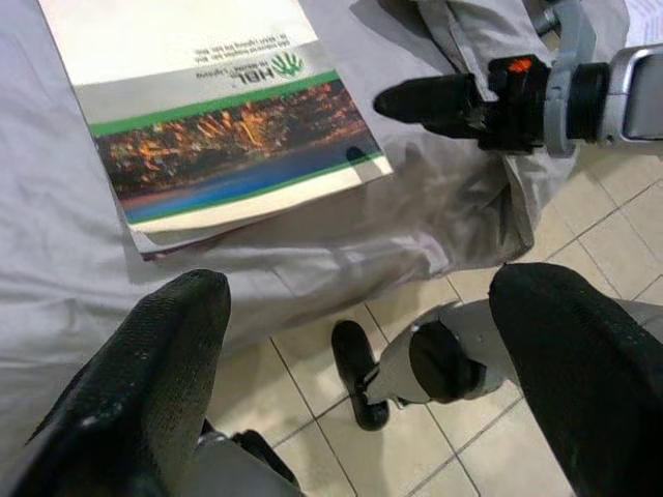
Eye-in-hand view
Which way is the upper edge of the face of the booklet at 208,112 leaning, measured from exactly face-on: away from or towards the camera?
Away from the camera
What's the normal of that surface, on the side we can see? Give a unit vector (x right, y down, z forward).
[0.30, -0.24, -0.92]
